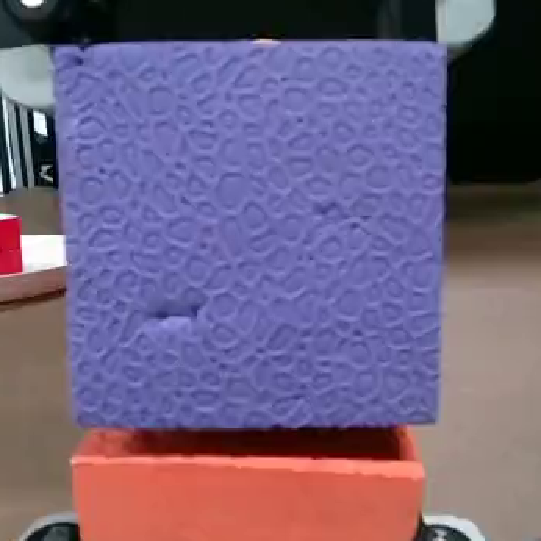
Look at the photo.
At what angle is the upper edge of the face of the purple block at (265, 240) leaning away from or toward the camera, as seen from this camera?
toward by 7°
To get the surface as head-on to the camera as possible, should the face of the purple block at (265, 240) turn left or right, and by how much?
0°
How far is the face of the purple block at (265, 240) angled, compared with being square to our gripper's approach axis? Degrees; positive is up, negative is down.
-3
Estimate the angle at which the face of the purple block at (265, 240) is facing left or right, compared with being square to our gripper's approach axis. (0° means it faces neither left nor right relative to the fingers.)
right by 4°
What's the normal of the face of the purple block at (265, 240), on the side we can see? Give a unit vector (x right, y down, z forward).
(0.00, 0.16, -0.99)
